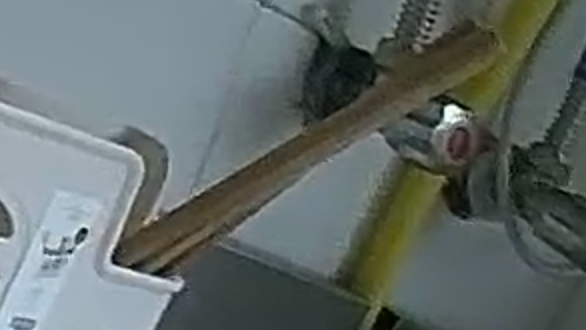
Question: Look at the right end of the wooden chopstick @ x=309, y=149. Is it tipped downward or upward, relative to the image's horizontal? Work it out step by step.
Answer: Ends: right x=494, y=32; left x=124, y=273
Result: up

